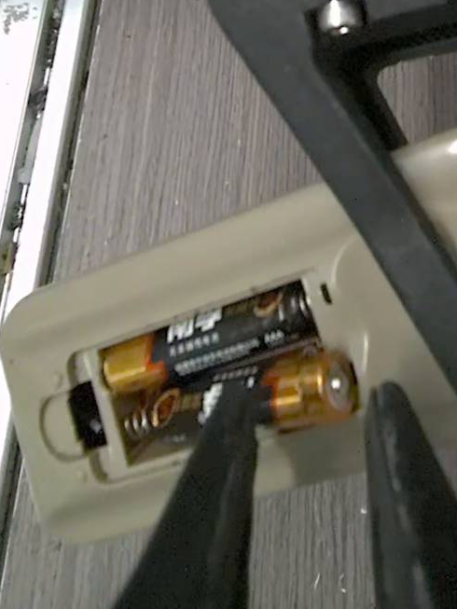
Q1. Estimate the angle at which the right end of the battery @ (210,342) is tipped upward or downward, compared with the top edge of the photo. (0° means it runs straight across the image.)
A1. 19 deg up

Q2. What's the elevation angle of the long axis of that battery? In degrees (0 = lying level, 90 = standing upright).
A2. 24 deg

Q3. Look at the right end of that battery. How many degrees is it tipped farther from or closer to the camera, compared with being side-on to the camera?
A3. 29 deg closer

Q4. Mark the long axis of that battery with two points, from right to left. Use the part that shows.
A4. (309,307) and (103,379)

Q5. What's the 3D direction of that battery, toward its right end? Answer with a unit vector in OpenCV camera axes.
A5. [0.86, -0.25, -0.45]

